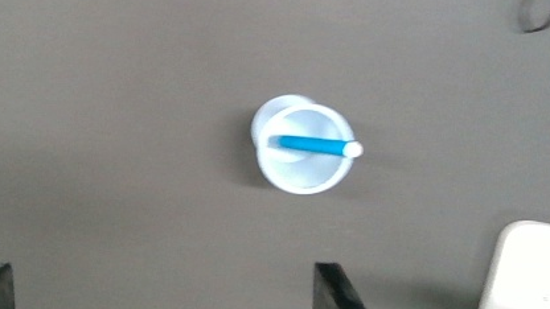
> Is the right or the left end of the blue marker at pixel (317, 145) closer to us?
Right
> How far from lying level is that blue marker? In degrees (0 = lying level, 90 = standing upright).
45°
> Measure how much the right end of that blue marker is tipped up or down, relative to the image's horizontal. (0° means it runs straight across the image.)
Down by 7°
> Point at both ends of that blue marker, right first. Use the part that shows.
(363, 151) and (274, 140)
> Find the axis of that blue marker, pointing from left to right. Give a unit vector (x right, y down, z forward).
[0.79, 0.11, -0.61]
